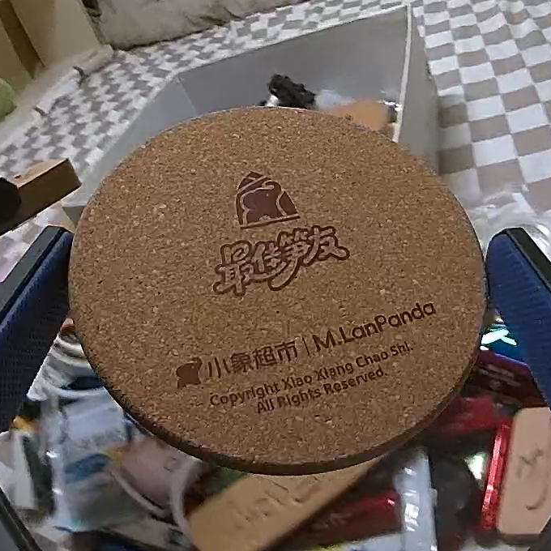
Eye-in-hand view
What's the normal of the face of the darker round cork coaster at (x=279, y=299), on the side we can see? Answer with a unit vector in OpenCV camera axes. [0.05, -0.36, -0.93]
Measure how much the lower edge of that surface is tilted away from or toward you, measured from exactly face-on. Toward by 18°
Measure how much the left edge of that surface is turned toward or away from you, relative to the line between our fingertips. Toward by 4°
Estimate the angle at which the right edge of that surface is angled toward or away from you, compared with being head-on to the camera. Away by 3°
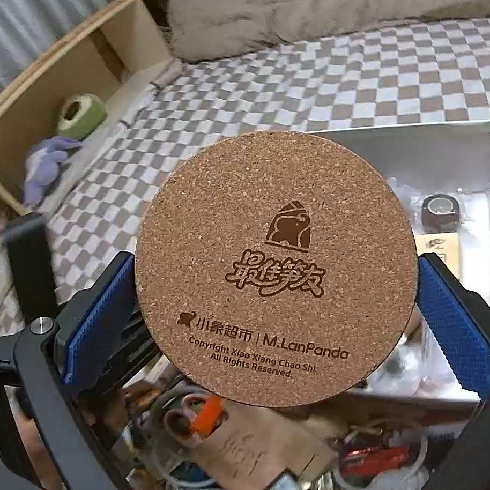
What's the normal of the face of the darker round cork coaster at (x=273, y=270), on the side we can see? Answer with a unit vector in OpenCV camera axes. [-0.08, -0.02, -1.00]
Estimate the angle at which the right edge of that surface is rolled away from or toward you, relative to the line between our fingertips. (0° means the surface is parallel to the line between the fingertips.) Away by 1°
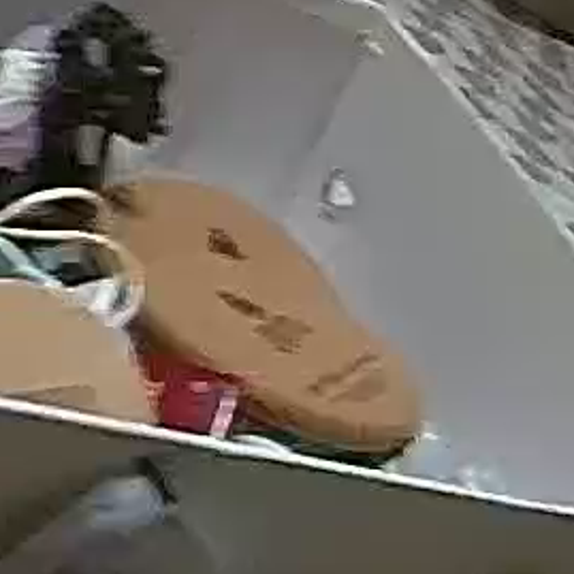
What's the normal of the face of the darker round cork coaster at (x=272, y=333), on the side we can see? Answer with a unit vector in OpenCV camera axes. [0.40, -0.87, -0.29]
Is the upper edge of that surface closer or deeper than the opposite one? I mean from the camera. Deeper
